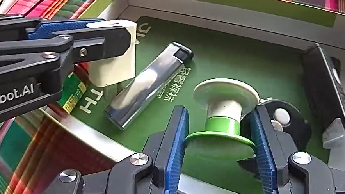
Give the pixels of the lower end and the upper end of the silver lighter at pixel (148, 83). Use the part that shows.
(112, 122) and (184, 44)
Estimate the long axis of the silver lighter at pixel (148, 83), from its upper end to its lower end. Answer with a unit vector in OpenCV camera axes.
(-0.63, 0.73, -0.26)
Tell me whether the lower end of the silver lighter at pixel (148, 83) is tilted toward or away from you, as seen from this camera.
Toward
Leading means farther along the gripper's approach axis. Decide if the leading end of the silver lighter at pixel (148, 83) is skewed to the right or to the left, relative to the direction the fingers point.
Right
